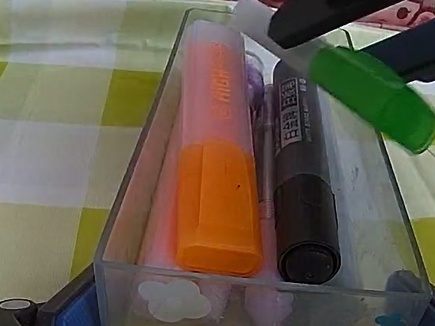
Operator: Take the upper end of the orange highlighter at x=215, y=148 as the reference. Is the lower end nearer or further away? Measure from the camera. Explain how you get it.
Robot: Ends: lower x=218, y=277; upper x=213, y=20
Axis, upper to lower (right, down, forward): [0.02, 0.68, -0.73]
Result: nearer
